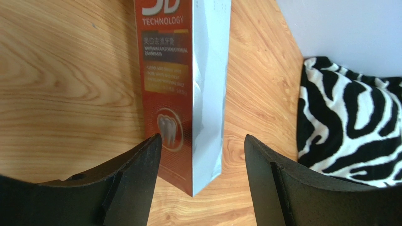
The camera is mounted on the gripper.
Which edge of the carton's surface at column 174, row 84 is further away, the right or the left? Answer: Left.
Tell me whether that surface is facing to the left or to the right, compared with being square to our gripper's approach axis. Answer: Left.
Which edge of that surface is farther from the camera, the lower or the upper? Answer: Lower.
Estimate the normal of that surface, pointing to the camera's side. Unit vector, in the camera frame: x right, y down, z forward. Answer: [-0.55, 0.23, -0.81]
